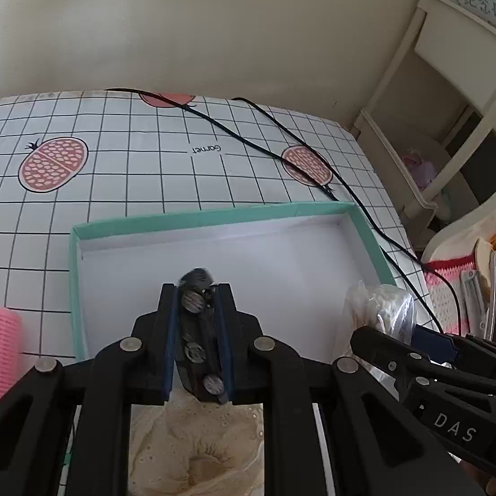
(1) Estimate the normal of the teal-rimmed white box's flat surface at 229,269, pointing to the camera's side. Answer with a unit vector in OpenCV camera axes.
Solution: [0.34, -0.45, -0.83]
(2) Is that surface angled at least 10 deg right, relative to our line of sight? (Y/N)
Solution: Y
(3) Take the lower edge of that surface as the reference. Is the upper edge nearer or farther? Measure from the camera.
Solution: farther
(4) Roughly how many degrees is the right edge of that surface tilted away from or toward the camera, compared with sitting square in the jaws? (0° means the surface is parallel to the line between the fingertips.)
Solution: away by 9 deg
